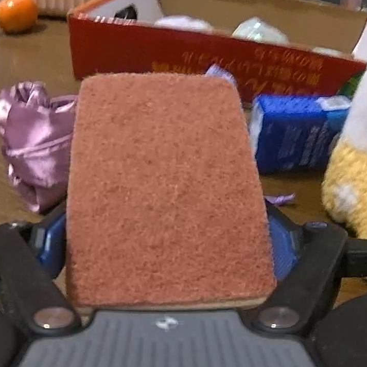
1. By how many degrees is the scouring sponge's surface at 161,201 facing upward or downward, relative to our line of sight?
24 degrees upward
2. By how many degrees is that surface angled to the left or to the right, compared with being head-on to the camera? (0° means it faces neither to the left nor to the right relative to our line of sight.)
3 degrees to the right
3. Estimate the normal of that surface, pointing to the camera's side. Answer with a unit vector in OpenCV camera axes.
x=0.09, y=-0.45, z=-0.89
